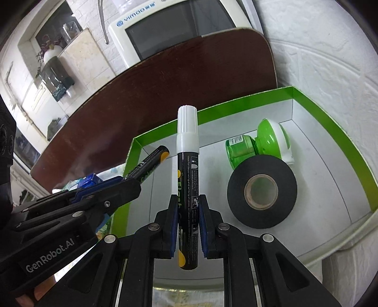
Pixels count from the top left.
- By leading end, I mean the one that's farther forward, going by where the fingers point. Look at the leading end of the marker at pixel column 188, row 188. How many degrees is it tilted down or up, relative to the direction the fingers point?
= 67 degrees up.
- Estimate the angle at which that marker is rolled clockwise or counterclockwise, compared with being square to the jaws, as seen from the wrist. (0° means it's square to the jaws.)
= 0 degrees.
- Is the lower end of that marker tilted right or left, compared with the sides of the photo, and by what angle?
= 0 degrees.
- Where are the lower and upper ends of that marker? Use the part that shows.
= column 188, row 269 and column 188, row 105
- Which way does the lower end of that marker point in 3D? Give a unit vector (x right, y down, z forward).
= x=0.00, y=0.98, z=-0.19
